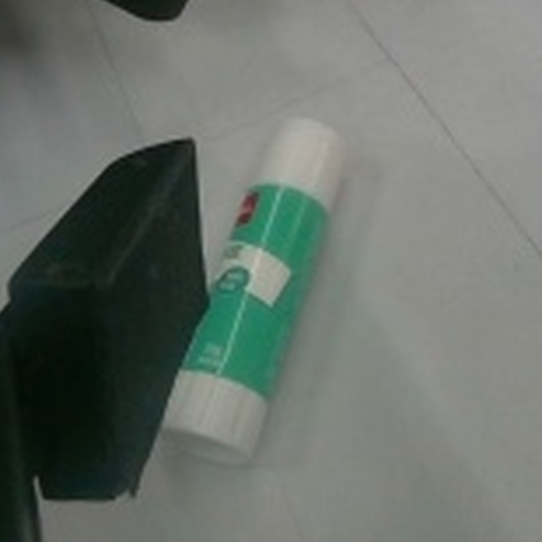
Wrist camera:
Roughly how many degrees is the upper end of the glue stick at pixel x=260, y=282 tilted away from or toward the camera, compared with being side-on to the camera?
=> Away from the camera by 25°.
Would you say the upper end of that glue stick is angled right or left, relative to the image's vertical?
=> Right.
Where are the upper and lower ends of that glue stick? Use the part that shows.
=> x=316, y=123 and x=199, y=455
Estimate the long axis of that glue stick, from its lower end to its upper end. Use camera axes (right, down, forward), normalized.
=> (0.29, -0.86, 0.42)
